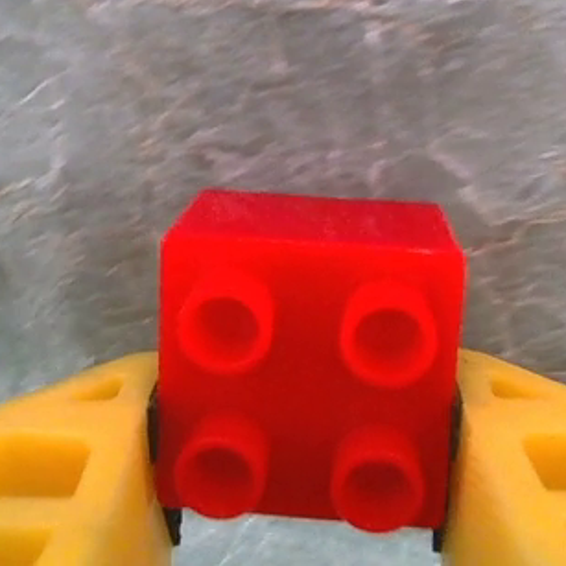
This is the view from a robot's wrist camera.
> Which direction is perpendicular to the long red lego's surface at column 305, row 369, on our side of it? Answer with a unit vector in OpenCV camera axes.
[-0.06, 0.32, -0.95]
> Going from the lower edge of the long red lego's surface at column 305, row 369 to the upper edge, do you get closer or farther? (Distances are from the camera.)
Closer.
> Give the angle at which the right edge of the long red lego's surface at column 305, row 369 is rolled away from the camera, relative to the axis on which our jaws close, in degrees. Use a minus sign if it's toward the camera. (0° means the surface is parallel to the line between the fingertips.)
-2
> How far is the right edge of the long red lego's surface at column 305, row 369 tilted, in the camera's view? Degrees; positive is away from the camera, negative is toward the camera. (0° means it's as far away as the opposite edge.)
-2
